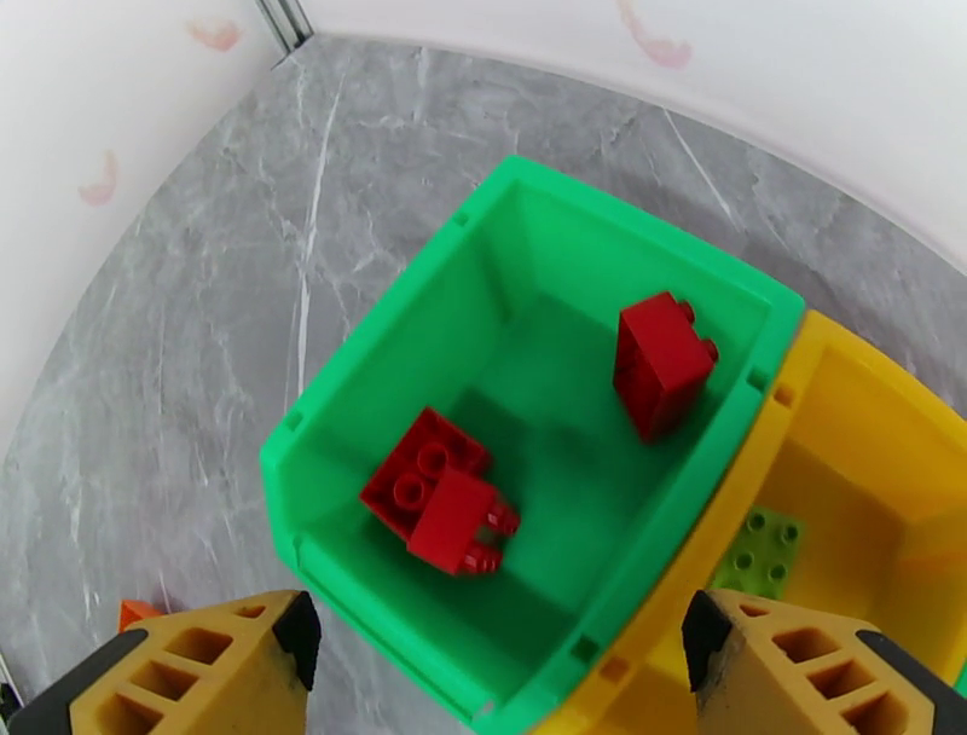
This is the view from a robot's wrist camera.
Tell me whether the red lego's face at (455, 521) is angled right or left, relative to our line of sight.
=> Left
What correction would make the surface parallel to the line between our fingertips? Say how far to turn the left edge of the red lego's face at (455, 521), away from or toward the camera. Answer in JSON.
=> {"turn": "toward", "degrees": 11}
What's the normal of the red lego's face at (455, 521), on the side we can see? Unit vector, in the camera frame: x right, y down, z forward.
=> x=-0.23, y=-0.39, z=-0.89
